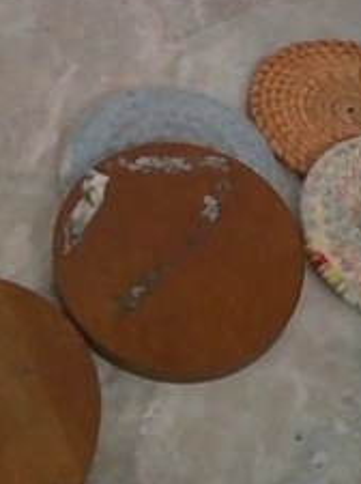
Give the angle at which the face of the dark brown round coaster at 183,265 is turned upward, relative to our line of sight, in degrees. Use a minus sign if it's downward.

27

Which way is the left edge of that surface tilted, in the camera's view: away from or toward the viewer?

toward the viewer

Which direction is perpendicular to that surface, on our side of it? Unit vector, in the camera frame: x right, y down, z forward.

[0.14, -0.47, -0.87]

